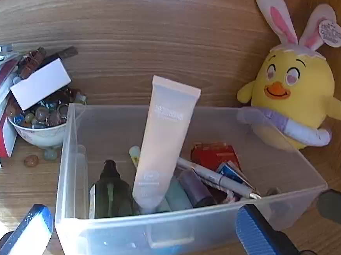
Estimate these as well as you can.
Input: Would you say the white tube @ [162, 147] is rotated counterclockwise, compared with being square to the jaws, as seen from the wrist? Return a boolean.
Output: false
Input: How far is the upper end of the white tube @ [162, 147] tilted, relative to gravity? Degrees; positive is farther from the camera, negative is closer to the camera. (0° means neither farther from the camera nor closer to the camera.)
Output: 2
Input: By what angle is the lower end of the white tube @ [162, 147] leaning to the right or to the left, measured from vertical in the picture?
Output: 15 degrees to the left
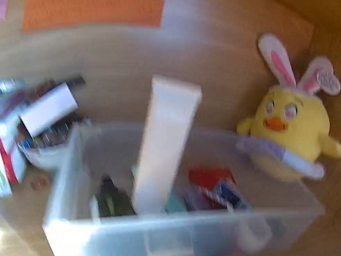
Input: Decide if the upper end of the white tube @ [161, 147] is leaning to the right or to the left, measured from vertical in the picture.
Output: to the right
